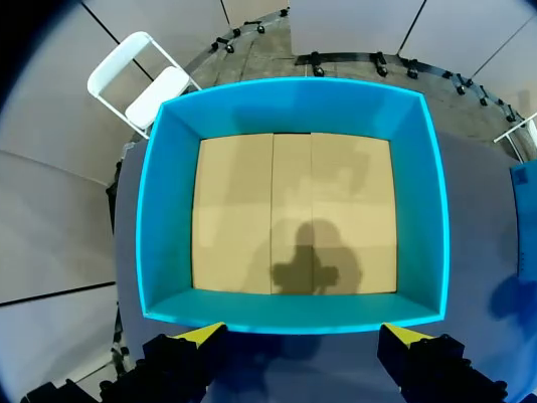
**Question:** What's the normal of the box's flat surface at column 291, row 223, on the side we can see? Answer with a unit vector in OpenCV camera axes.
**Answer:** x=-0.16, y=-0.20, z=-0.97

